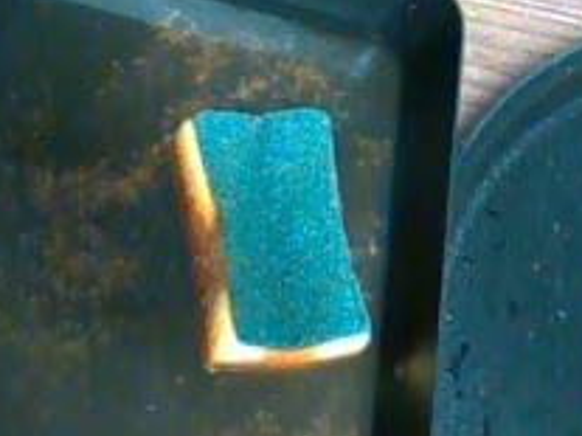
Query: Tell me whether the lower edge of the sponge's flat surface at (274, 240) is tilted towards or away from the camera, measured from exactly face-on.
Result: Towards
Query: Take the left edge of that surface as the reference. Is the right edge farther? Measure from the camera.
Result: Yes
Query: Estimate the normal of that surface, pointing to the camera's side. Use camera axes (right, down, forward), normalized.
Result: (0.32, -0.41, -0.85)
